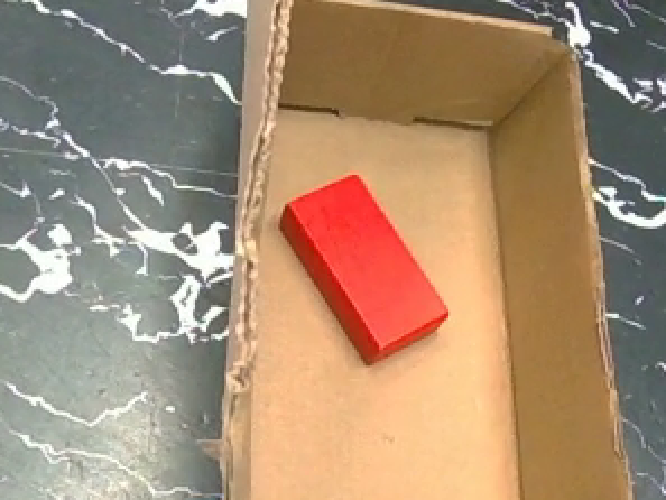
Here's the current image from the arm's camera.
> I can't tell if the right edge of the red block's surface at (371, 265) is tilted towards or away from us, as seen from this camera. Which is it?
away from us
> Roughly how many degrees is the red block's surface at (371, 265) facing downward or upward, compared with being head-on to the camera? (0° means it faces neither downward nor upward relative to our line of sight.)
upward by 26°
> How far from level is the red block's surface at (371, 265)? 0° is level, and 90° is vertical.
2°
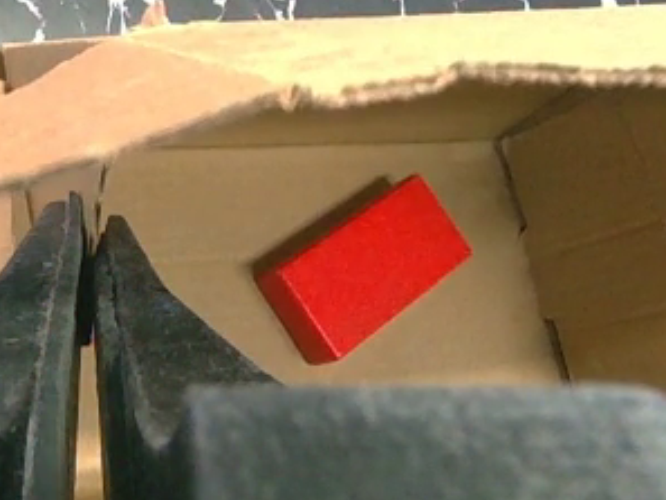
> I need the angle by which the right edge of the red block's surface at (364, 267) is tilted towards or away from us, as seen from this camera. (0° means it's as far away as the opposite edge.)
away from us by 37°
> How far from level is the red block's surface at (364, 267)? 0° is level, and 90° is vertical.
7°
